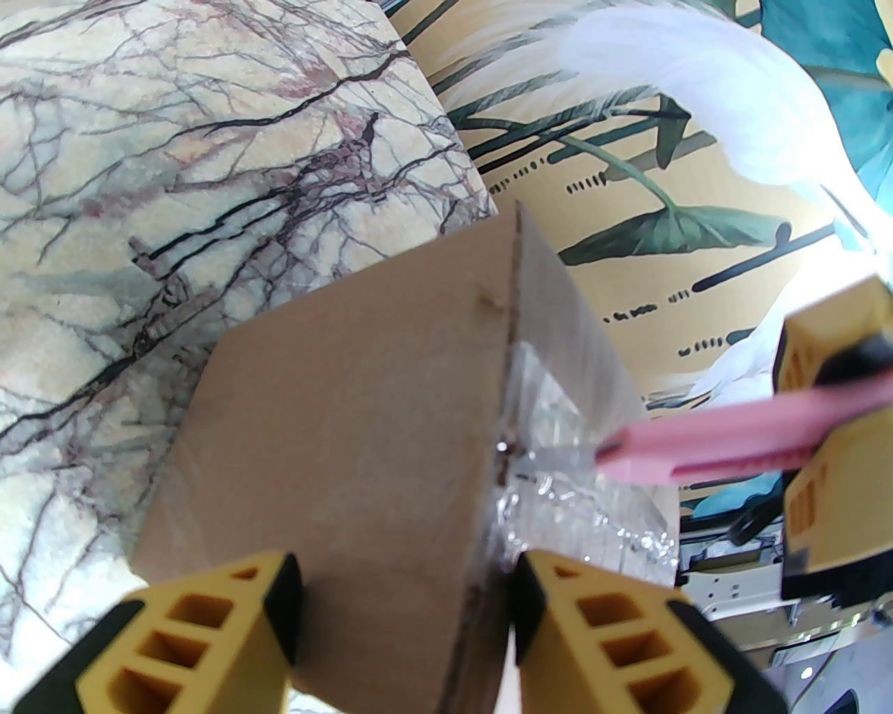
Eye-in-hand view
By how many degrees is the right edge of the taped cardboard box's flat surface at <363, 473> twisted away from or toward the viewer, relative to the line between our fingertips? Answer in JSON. {"direction": "toward", "degrees": 40}
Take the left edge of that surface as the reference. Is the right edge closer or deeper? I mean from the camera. Closer.
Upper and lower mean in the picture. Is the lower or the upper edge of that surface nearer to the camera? The lower edge.
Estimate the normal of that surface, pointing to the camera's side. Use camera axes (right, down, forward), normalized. (-0.56, -0.48, -0.67)
